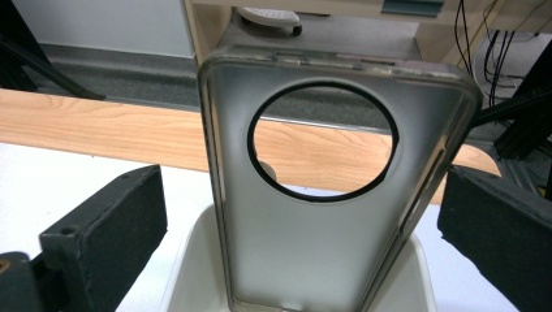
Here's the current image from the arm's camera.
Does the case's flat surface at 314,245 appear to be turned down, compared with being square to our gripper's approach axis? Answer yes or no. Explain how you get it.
Normal (right, down, forward): [-0.13, 0.61, -0.78]
Fingers: [-0.01, -0.31, 0.95]
Result: Yes.
